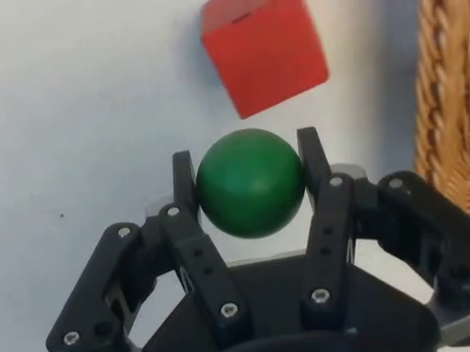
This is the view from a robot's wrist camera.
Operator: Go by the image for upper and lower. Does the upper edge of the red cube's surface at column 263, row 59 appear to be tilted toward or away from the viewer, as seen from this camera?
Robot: toward
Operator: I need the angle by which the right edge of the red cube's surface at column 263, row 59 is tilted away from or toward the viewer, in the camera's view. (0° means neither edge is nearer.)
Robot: away by 3°
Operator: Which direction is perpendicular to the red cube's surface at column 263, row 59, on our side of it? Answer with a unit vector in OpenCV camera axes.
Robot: (0.01, 0.54, -0.84)
